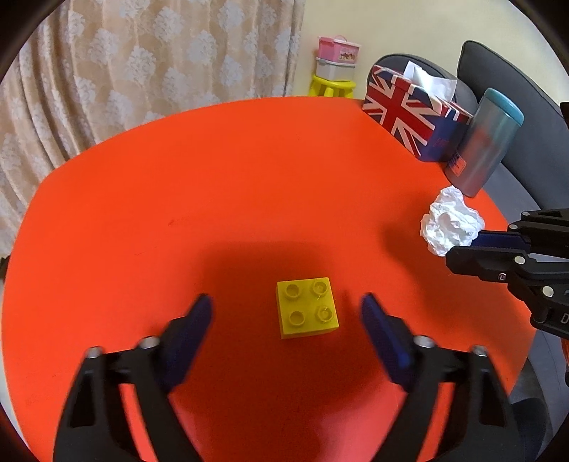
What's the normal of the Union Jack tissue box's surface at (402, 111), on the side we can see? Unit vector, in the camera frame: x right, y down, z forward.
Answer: (-0.95, 0.22, -0.23)
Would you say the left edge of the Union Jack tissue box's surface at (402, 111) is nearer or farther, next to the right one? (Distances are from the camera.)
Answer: Farther.
